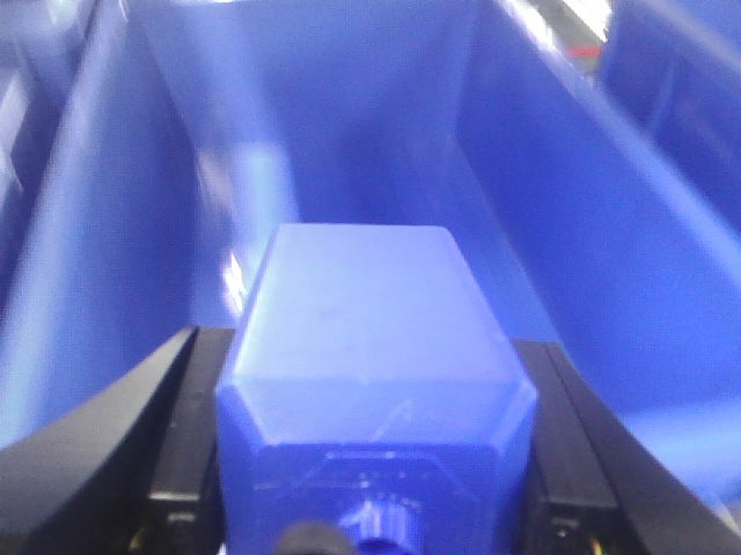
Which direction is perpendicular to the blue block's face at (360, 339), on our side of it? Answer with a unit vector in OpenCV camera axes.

(0.04, -0.91, -0.42)

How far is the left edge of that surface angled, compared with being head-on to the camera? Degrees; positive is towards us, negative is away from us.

4

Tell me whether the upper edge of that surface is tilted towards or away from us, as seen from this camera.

Away.

